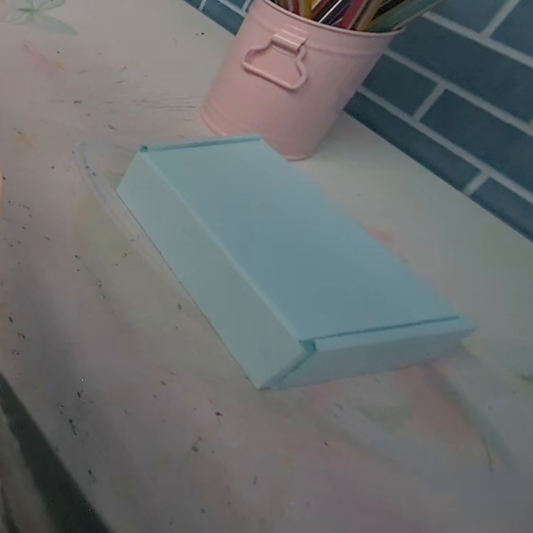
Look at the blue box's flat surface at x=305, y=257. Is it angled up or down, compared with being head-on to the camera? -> Up.
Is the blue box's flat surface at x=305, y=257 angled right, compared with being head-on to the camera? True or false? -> True.
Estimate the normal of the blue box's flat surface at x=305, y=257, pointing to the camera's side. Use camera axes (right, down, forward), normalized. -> (0.46, -0.64, -0.62)
